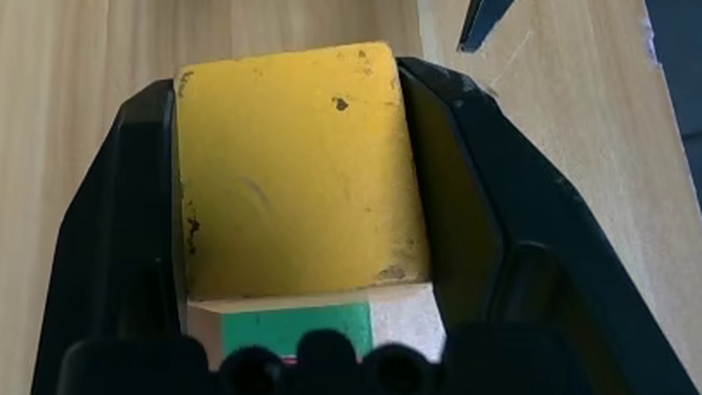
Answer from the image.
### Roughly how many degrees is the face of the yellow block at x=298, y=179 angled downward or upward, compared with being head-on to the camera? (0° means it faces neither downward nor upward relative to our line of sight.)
11 degrees upward

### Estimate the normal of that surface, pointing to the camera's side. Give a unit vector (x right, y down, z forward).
(0.02, -0.17, -0.99)

